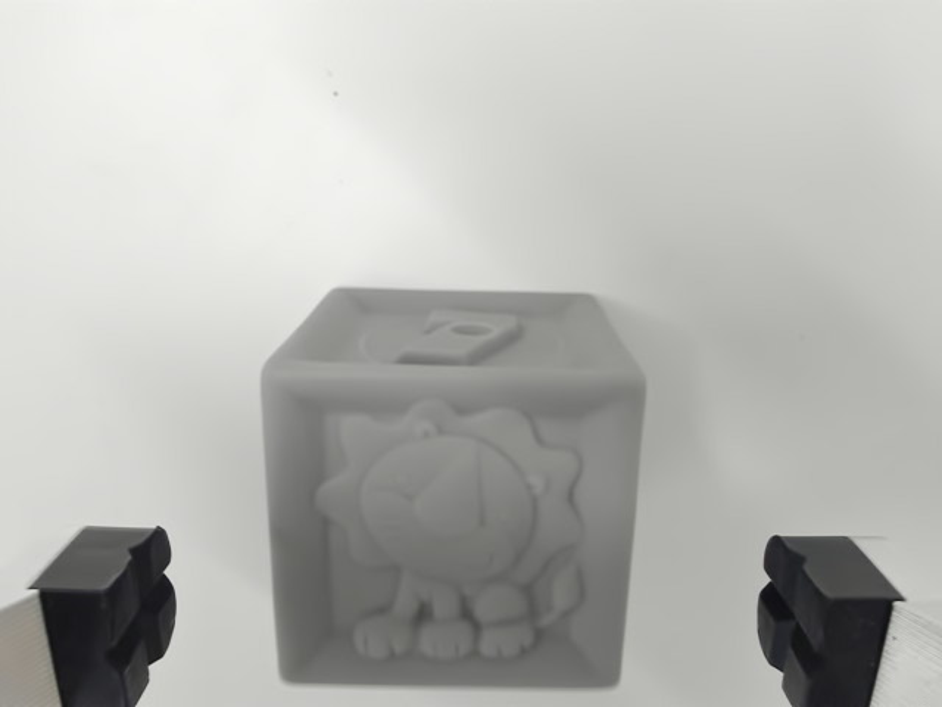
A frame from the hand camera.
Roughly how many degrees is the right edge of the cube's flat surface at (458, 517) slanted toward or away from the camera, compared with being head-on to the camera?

1 deg toward

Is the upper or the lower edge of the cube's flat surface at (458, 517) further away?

Lower

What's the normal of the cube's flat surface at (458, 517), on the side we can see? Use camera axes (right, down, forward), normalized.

x=0.00, y=0.25, z=-0.97

